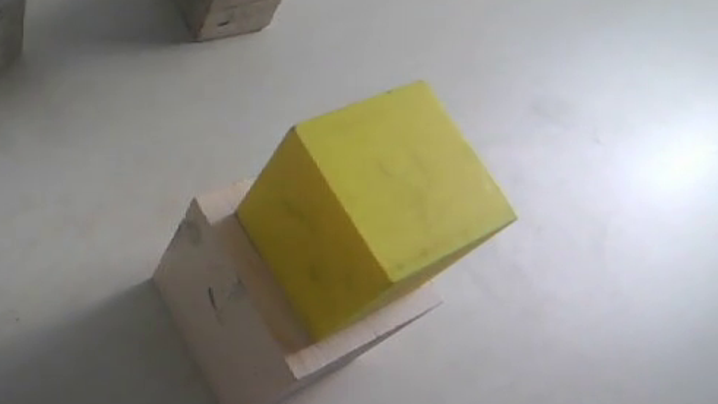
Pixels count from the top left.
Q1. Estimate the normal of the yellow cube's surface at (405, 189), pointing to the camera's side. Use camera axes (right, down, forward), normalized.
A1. [0.44, -0.49, -0.75]

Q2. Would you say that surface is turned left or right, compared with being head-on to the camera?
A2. right

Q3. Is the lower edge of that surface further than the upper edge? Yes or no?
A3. no

